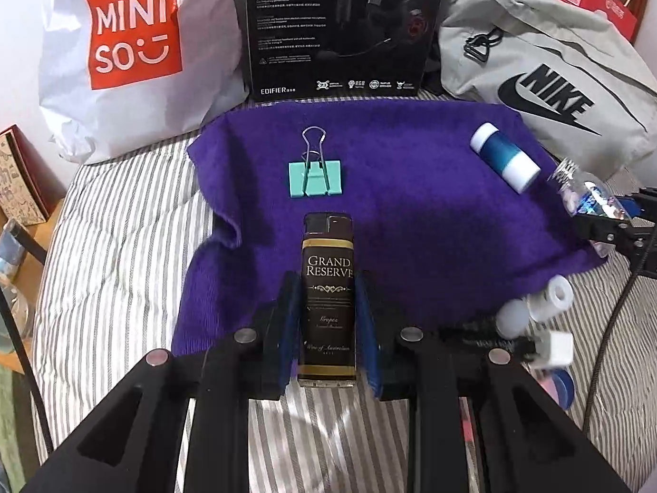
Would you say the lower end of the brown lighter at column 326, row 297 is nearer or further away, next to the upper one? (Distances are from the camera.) nearer
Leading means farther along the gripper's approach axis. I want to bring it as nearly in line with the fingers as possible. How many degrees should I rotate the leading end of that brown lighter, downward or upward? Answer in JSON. {"turn": "down", "degrees": 43}
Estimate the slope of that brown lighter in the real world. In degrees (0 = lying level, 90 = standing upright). 5 deg
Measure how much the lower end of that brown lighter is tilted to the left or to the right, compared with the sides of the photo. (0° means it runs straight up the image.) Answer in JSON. {"direction": "none", "degrees": 0}
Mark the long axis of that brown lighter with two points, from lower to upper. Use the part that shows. column 326, row 382 and column 326, row 212
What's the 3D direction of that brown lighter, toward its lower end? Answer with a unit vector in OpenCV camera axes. (0.00, 0.92, -0.39)
